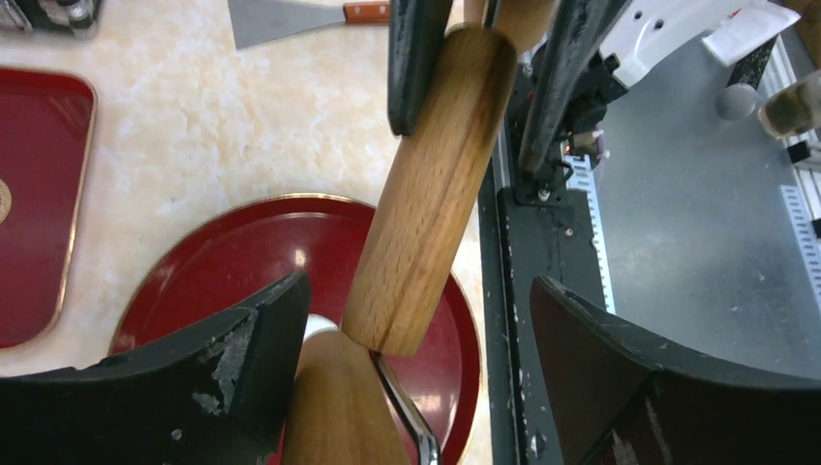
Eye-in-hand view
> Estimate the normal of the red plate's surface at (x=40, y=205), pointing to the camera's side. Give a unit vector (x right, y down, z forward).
x=0.26, y=-0.31, z=-0.91
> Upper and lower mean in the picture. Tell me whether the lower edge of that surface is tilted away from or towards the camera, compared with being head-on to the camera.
Towards.
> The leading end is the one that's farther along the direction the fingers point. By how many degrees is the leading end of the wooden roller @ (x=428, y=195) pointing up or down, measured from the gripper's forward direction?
42 deg up.
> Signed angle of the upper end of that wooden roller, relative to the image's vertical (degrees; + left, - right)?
-20
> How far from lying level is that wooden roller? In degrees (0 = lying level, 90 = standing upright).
25 deg.
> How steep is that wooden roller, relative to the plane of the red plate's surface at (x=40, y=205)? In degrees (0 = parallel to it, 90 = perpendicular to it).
25 deg.
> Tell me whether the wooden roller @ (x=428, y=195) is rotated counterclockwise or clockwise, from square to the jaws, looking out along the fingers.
Clockwise.
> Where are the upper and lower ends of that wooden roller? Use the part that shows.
(x=488, y=29) and (x=372, y=349)
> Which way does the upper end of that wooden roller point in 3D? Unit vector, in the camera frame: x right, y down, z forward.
x=0.34, y=-0.94, z=-0.04
